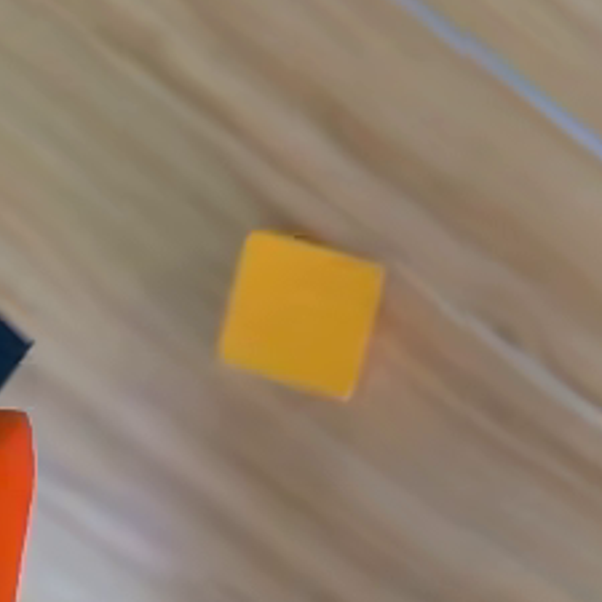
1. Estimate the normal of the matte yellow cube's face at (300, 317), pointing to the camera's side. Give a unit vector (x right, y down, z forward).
(0.04, -0.03, -1.00)
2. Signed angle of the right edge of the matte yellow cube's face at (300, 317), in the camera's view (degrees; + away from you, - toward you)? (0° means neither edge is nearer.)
2
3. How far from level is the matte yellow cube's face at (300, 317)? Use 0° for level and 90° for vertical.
2 degrees
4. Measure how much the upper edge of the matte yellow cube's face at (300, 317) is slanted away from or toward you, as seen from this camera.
away by 1 degree
